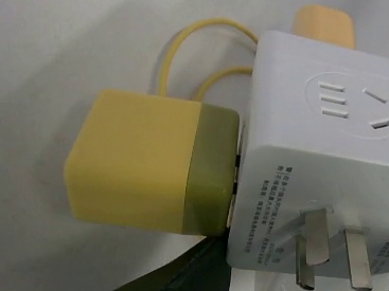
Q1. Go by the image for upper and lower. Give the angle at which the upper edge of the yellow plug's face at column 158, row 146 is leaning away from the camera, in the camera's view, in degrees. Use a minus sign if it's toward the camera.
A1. 41

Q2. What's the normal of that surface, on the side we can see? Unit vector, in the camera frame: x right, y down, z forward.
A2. [0.08, -0.66, -0.75]

